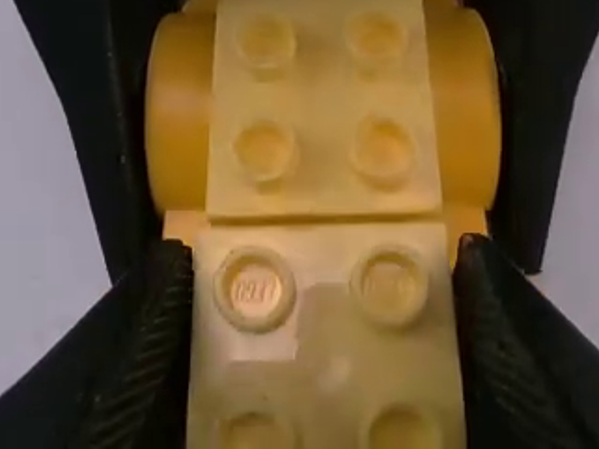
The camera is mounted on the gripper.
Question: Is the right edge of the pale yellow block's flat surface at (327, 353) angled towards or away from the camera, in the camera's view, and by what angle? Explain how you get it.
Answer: Normal (right, down, forward): [-0.06, -0.24, -0.97]
Result: towards the camera by 2 degrees

